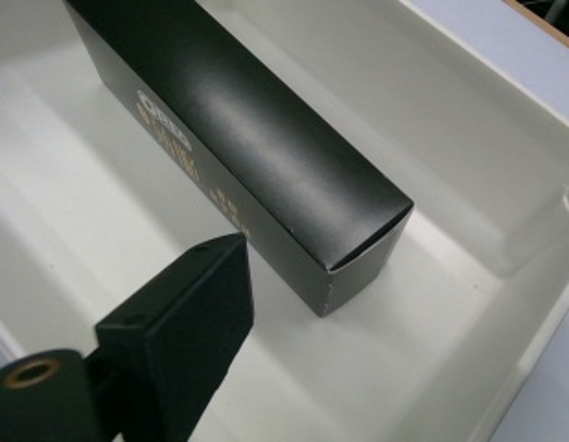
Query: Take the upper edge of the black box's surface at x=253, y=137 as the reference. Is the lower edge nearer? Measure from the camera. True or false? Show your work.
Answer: Normal (right, down, forward): x=-0.01, y=-0.49, z=-0.87
Result: true
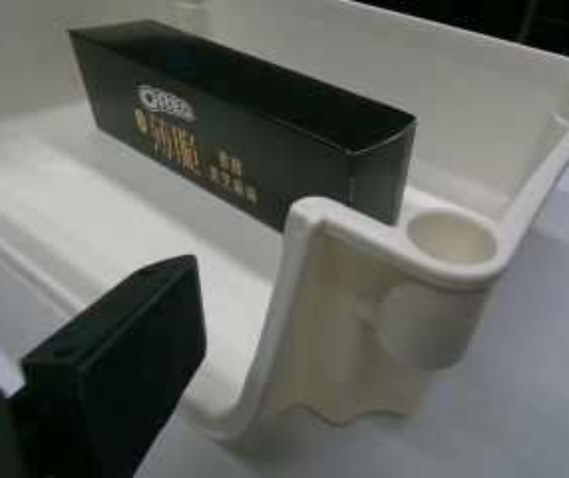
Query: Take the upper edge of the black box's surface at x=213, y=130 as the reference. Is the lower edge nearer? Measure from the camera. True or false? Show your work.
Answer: Normal (right, down, forward): x=-0.68, y=0.45, z=-0.57
Result: false
